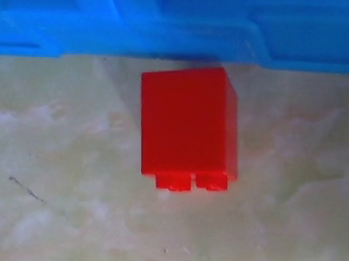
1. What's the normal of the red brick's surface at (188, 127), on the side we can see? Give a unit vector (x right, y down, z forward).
x=-0.28, y=-0.21, z=-0.94
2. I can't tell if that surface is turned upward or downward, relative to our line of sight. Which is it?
Up
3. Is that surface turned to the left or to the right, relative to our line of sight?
Left
